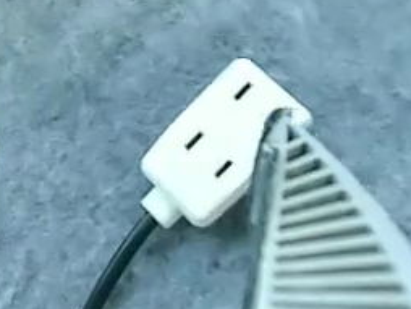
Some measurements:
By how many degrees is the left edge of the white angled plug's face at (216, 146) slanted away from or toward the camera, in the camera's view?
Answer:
2 deg away from the camera
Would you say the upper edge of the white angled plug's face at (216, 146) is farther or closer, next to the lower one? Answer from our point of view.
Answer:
farther
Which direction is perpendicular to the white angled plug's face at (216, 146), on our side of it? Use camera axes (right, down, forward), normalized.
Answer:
(-0.05, -0.13, -0.99)
